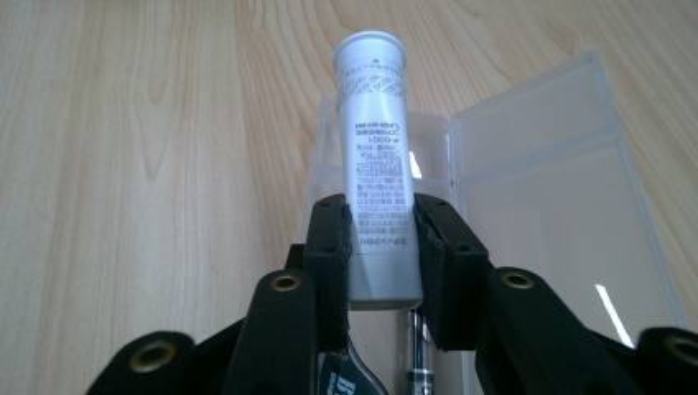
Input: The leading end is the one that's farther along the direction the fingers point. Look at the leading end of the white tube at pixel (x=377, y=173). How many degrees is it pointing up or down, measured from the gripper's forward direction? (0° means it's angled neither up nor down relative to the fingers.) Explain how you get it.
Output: Ends: upper (x=364, y=31); lower (x=390, y=309)
Axis, lower to upper (right, down, forward): [-0.08, -0.99, 0.10]
Fingers: [-0.01, -0.29, 0.96]
Result: 67 deg up
